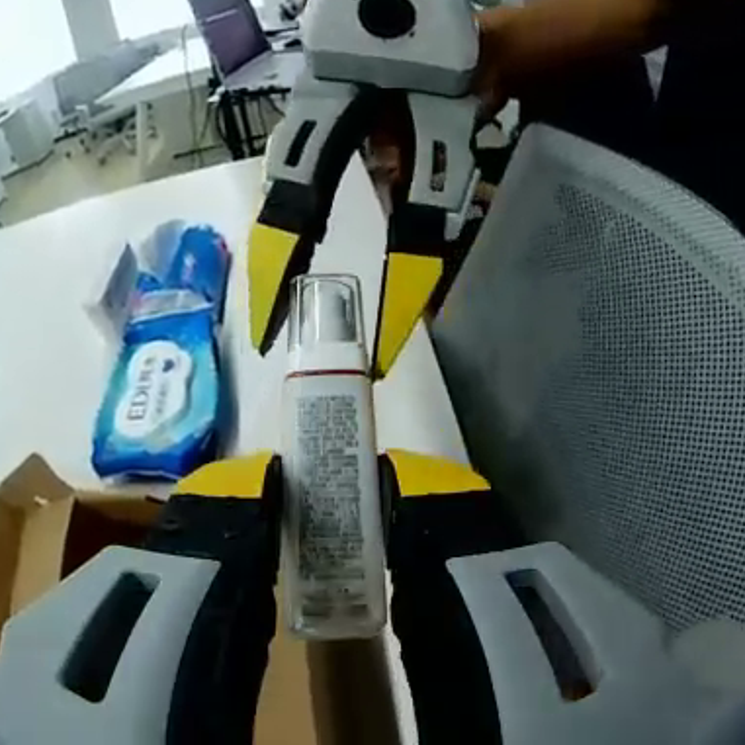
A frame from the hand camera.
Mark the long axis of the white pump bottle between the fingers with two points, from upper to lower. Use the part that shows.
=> [322, 274] and [341, 640]
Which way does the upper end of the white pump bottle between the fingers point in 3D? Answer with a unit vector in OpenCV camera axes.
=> x=-0.10, y=-0.90, z=0.42
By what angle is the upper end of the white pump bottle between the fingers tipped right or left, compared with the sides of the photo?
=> Left by 3°.
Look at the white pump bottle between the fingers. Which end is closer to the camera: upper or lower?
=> The lower end.
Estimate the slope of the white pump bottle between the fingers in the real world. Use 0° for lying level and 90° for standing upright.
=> 11°.
